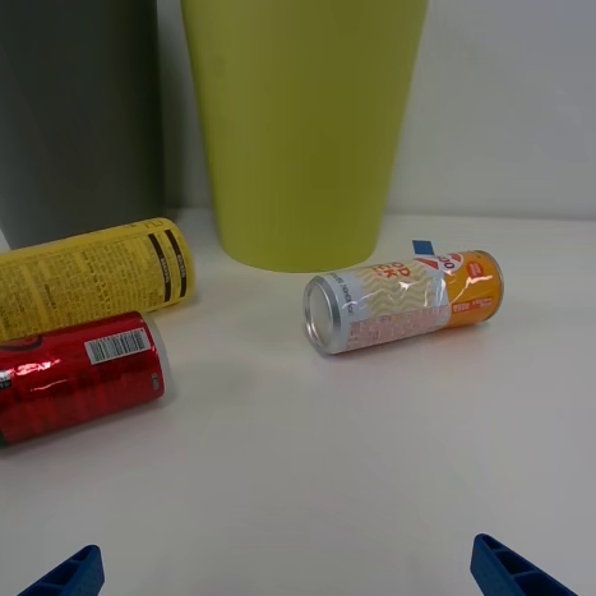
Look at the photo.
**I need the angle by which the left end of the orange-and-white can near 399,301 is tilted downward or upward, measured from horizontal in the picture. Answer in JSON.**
{"direction": "down", "degrees": 12}

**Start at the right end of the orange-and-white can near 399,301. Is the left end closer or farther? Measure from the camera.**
closer

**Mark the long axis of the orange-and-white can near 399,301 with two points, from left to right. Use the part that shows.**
305,322 and 502,278

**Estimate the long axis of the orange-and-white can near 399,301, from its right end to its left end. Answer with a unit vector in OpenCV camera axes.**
(-0.92, 0.19, -0.34)

